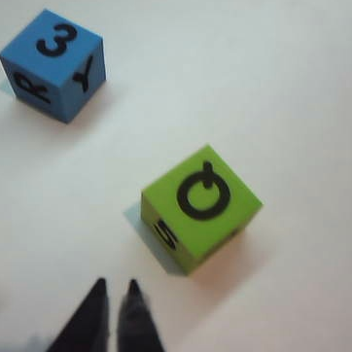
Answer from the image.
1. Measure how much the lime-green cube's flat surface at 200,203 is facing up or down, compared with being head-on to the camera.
19 deg up.
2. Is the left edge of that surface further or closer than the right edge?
Closer.
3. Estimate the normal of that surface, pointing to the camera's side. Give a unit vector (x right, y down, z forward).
x=0.08, y=-0.38, z=-0.92
